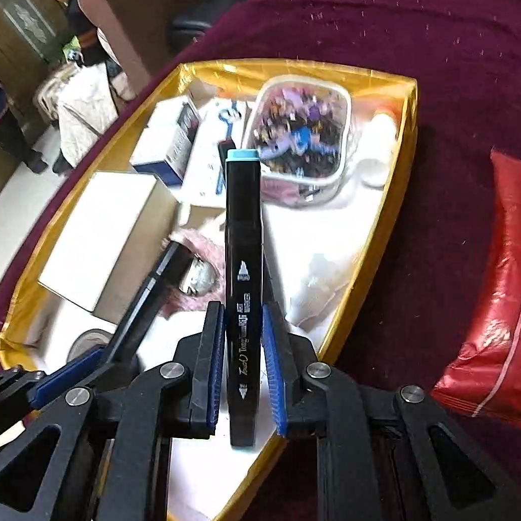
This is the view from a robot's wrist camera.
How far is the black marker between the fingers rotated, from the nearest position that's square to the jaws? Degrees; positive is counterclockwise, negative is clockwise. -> 0
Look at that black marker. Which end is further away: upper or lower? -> The lower end.
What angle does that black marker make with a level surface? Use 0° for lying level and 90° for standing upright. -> 34°.
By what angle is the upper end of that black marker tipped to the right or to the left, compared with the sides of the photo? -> 0°.
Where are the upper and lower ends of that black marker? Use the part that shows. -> (243,149) and (243,446)
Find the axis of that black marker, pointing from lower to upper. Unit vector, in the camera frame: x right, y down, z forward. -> [0.01, -0.98, -0.21]
